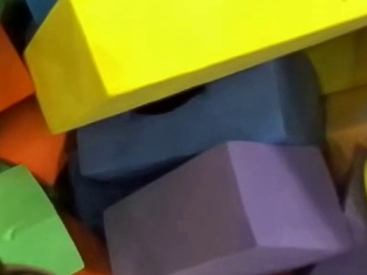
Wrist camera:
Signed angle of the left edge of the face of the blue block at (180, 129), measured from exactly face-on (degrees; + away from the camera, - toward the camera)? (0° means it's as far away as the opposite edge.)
25
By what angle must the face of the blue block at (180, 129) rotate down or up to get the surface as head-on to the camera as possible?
Turn it 2° down.
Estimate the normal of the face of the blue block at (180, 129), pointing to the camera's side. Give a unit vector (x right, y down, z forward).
(-0.42, -0.02, -0.91)
